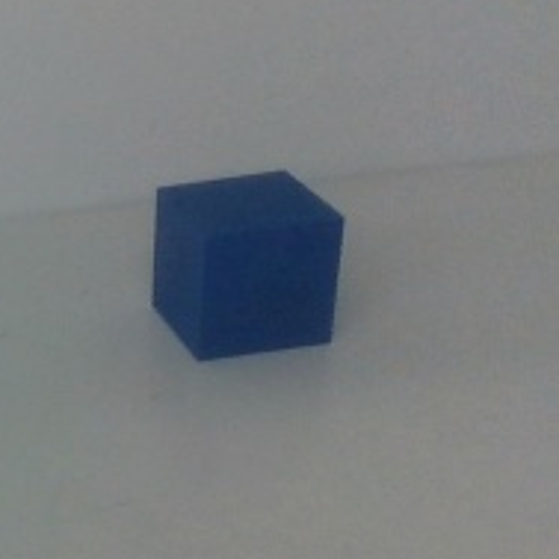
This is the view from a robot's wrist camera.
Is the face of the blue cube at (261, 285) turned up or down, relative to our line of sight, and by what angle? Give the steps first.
Normal (right, down, forward): (0.33, 0.45, -0.83)
Result: 29° down

